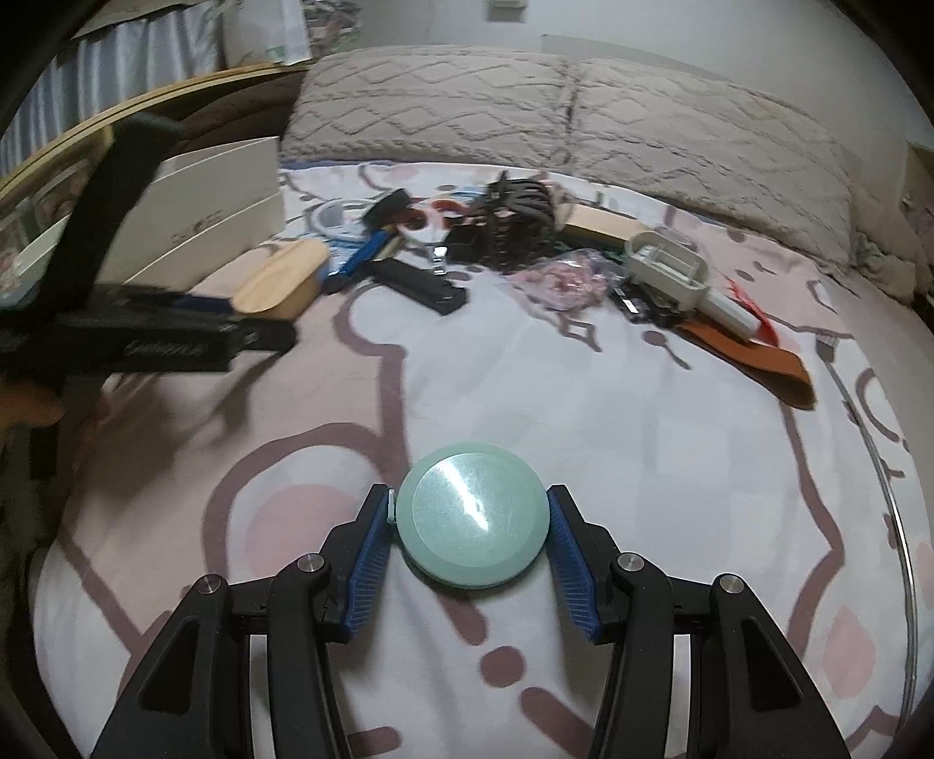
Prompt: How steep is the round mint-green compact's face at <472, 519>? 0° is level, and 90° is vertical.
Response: 13°

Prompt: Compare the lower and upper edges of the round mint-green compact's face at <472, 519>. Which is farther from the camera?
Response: The upper edge

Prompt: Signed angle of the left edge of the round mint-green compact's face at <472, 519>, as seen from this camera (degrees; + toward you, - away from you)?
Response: 0

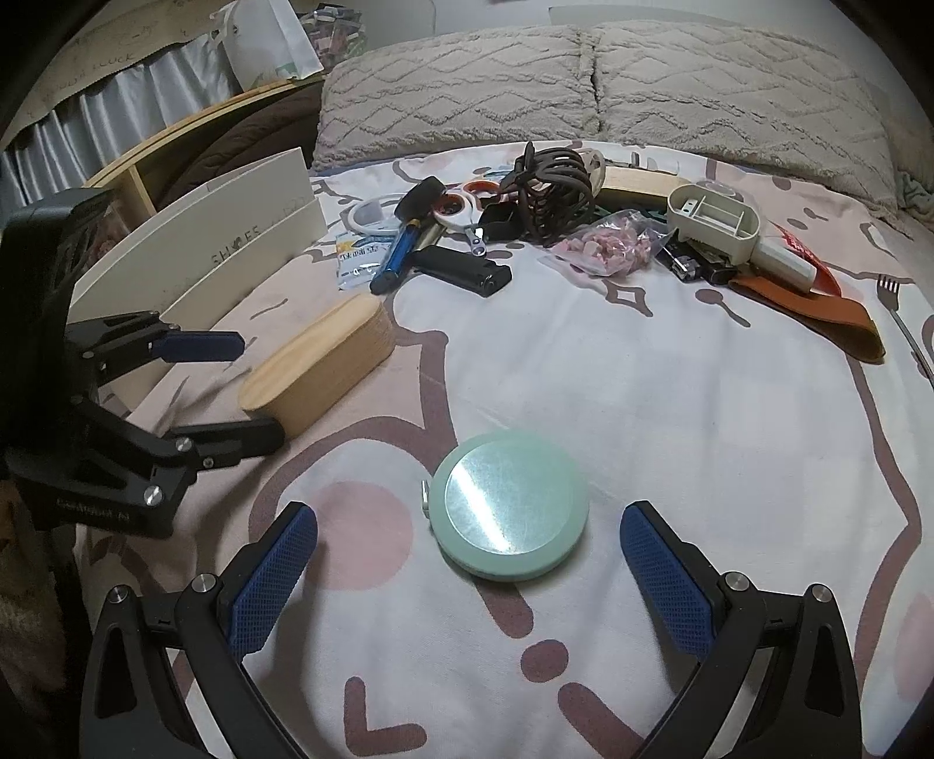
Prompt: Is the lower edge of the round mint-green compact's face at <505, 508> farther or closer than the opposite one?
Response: Closer

